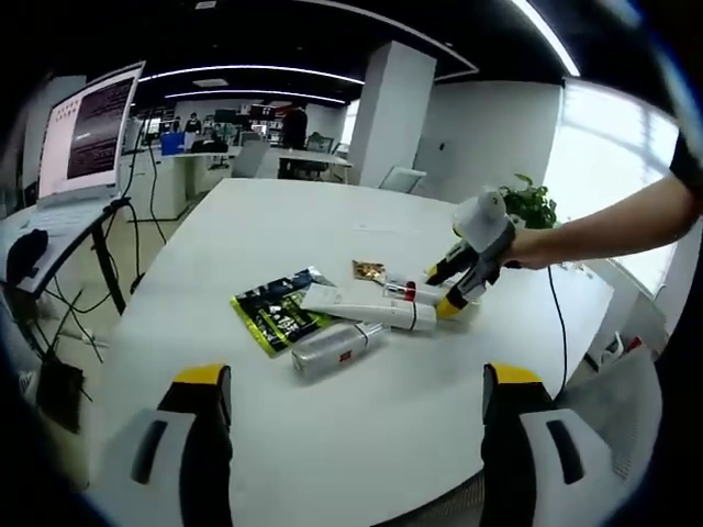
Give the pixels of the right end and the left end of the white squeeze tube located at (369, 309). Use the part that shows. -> (436, 320) and (303, 295)
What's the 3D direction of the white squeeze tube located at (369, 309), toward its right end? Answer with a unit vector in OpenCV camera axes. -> (0.98, 0.18, -0.11)
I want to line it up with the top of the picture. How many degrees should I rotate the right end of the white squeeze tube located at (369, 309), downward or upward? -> Turn it 10° upward
